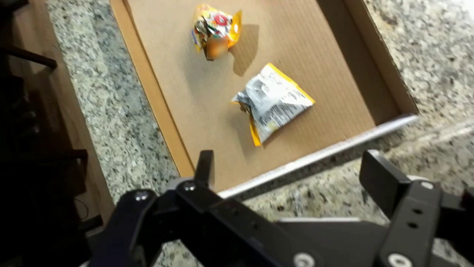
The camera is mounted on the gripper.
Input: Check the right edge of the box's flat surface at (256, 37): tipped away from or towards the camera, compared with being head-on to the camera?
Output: Towards the camera.
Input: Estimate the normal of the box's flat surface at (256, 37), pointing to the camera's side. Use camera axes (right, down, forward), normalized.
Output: [-0.20, -0.01, -0.98]
